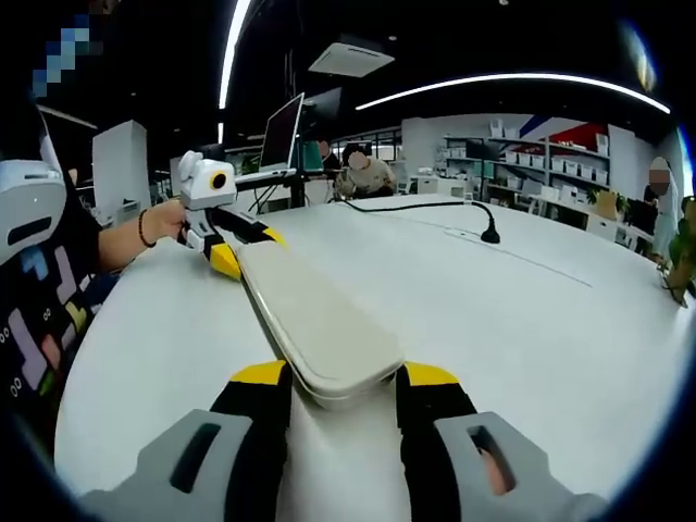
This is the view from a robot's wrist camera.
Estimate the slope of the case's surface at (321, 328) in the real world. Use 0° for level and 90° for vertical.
2°

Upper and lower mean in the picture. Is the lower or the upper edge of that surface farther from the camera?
Upper

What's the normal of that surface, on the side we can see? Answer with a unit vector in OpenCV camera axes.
(-0.02, -0.93, -0.37)

